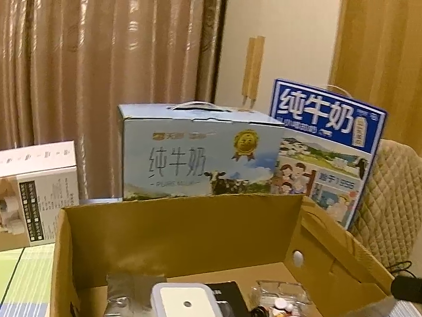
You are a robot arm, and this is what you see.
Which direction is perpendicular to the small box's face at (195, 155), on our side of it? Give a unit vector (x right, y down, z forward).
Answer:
[0.36, 0.34, -0.87]
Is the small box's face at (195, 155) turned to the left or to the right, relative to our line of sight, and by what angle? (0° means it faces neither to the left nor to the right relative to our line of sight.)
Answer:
Right by 20 degrees
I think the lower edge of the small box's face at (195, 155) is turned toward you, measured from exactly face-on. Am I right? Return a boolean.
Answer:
False
